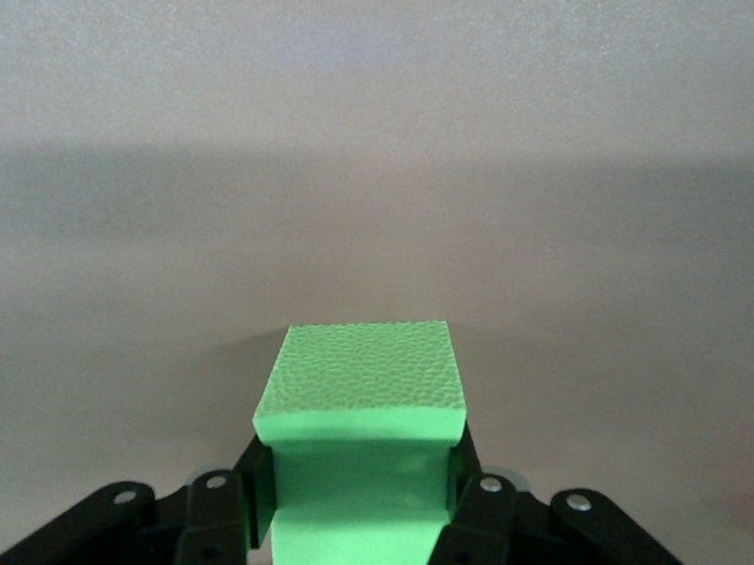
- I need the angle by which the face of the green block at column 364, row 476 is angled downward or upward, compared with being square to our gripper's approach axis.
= 13 deg downward
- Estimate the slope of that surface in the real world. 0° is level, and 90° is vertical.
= 3 deg
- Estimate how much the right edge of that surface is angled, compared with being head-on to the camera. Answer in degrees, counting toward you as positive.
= 2
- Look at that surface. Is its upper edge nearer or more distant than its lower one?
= nearer
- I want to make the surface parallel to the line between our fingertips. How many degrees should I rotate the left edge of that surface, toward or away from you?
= turn it 1 deg away from me
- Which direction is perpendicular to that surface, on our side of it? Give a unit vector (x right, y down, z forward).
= (-0.01, 0.32, -0.95)
